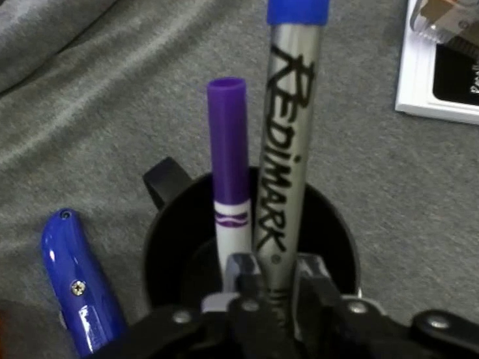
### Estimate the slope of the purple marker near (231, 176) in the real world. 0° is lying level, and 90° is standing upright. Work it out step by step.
Ends: upper (225, 77); lower (235, 271)
Axis, lower to upper (right, down, forward): x=-0.04, y=-0.89, z=-0.45
Up: x=0.02, y=-0.38, z=-0.92
Result: 49°

